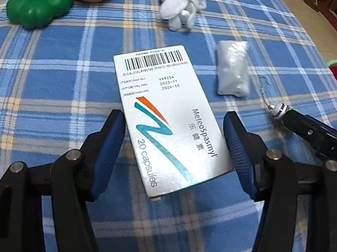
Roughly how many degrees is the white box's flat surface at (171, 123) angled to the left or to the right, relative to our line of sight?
7° to the right

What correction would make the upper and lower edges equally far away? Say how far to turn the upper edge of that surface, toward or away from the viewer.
turn it 19° toward the viewer

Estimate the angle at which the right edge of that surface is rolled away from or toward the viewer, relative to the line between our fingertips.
7° away from the viewer

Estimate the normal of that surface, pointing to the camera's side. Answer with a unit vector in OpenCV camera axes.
x=0.10, y=-0.31, z=-0.95

